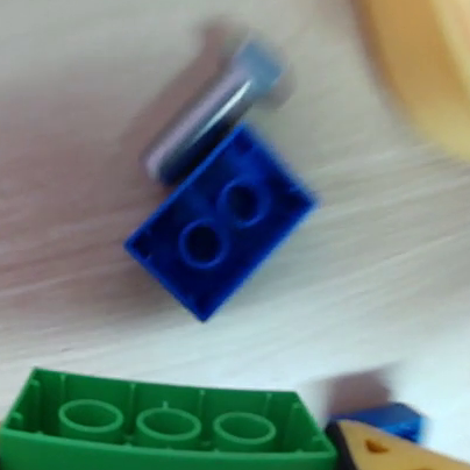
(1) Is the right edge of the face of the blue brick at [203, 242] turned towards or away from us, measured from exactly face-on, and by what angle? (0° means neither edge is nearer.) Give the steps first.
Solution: Normal (right, down, forward): [0.20, 0.06, -0.98]
Result: 8° away from us
